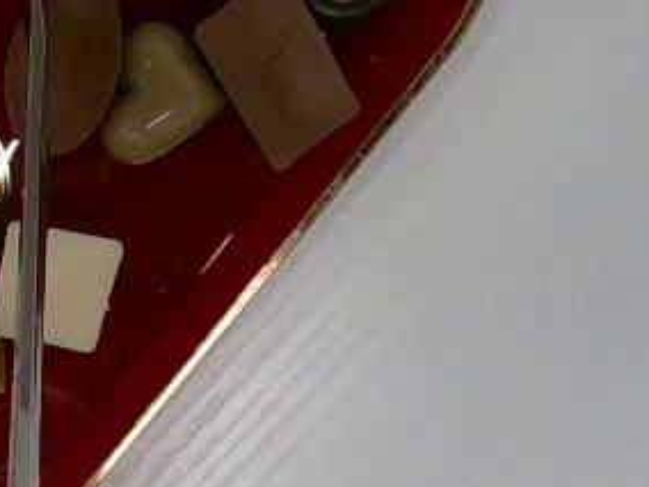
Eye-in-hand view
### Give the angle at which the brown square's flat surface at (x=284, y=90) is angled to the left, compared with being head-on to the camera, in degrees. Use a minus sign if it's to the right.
-11

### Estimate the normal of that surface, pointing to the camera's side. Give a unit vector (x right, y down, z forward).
x=0.23, y=0.15, z=-0.96

